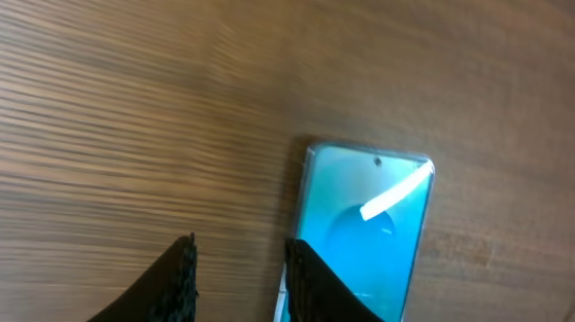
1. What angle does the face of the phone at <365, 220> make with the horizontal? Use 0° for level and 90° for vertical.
2 degrees
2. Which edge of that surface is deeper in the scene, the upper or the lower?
lower
